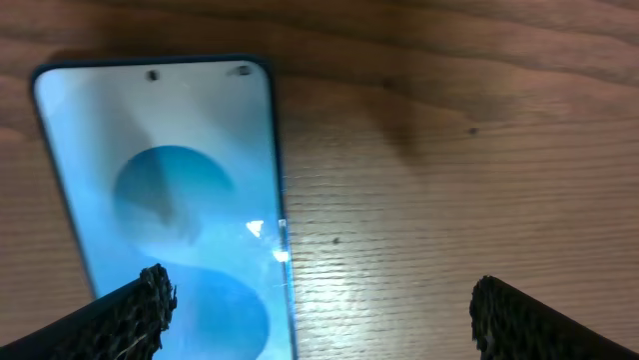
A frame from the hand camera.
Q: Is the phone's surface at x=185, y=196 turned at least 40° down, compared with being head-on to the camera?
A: no
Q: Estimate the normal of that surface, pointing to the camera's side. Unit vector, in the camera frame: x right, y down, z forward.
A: x=0.11, y=0.30, z=-0.95
